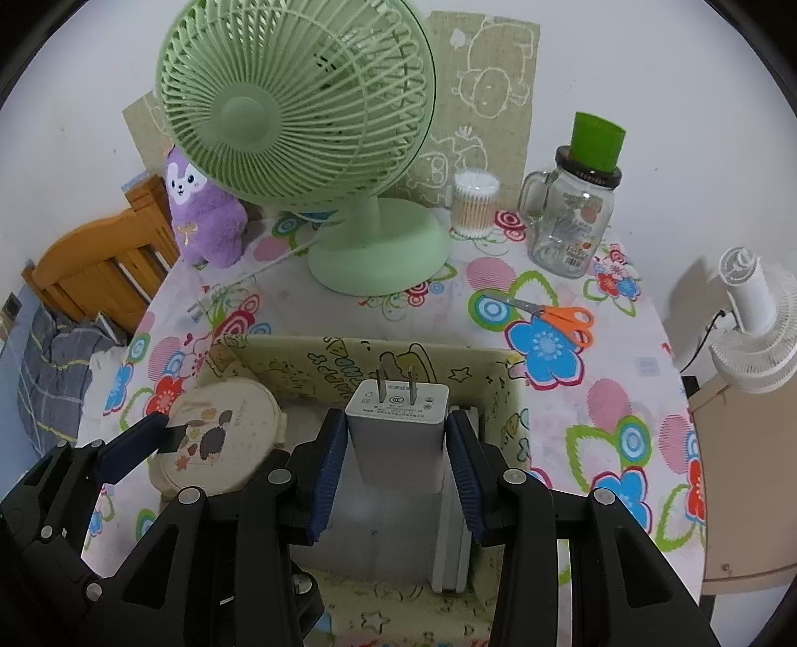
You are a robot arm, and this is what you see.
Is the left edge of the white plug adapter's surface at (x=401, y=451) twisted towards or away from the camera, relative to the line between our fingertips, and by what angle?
Away by 10 degrees.
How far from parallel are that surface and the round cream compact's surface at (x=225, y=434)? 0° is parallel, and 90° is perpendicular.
75 degrees.
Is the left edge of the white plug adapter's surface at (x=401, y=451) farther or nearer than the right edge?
Farther.
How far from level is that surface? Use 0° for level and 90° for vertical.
61 degrees.
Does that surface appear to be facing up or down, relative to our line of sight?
Down.
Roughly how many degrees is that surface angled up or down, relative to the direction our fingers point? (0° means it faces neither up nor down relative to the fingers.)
Down by 13 degrees.
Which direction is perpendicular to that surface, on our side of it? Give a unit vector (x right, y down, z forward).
[-0.16, 0.41, -0.90]
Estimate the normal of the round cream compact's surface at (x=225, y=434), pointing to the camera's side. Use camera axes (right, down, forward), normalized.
[-0.10, -0.77, -0.63]
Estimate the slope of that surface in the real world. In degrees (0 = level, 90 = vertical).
14 degrees.
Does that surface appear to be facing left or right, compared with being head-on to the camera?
Left.
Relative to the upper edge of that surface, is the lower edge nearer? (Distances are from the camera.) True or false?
True.
